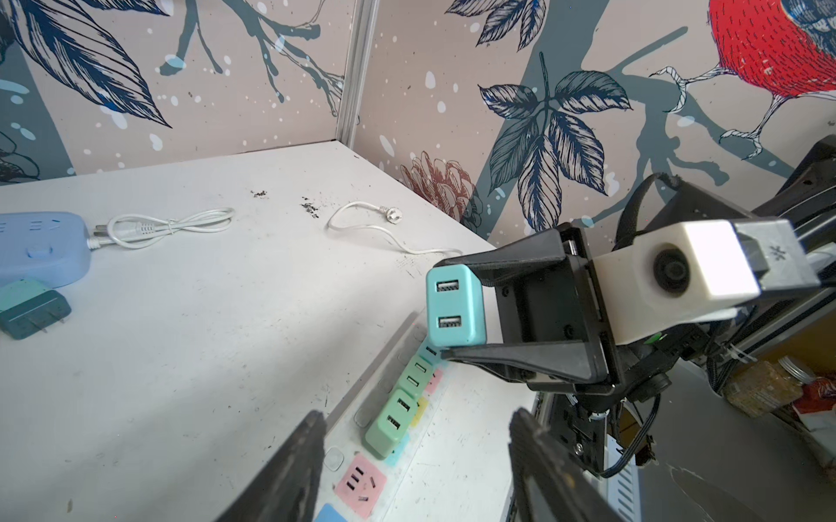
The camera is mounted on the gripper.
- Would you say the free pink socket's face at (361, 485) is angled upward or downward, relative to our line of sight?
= Up.
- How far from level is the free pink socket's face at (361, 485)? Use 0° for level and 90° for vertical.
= 0°.
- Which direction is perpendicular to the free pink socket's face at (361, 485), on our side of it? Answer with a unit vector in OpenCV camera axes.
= x=0.32, y=-0.74, z=-0.60
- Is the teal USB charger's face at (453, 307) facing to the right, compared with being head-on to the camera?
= No.
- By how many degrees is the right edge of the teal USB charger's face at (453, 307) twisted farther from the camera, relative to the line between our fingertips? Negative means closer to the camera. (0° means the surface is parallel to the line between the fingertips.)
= -17
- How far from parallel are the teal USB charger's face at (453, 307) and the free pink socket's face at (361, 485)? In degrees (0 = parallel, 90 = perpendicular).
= 50°.
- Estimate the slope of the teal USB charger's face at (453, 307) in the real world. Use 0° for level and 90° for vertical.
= 50°.
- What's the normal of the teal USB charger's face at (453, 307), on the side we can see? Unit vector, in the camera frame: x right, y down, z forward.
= x=-0.28, y=-0.25, z=-0.93
